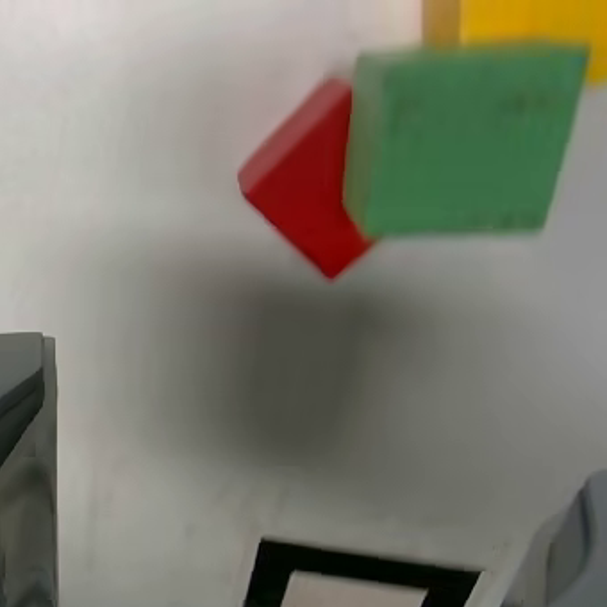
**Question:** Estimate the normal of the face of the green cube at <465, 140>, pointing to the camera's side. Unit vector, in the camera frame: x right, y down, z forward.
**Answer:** x=0.09, y=0.33, z=-0.94

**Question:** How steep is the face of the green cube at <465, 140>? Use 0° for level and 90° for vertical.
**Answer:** 4 deg

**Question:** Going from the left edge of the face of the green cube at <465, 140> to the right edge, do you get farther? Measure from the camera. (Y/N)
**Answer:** Y

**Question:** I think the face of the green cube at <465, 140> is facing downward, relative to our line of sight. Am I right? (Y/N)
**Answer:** Y

